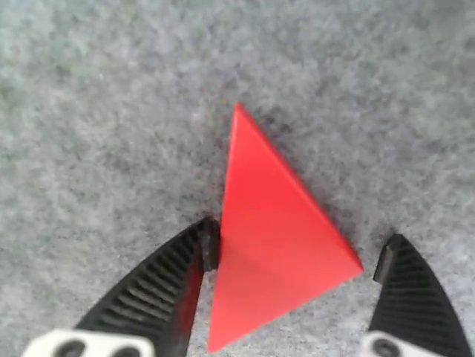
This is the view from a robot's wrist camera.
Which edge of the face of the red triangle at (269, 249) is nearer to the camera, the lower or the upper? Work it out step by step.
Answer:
Normal (right, down, forward): [-0.09, 0.44, -0.89]
Result: upper
